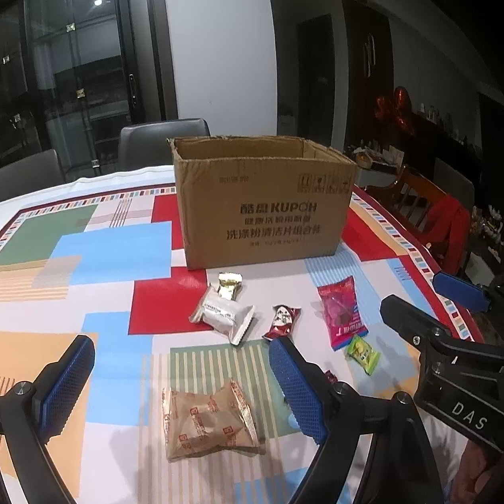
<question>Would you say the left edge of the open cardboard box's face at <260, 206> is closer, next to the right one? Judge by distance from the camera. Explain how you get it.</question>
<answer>Normal (right, down, forward): (0.27, 0.60, -0.75)
Result: Yes</answer>
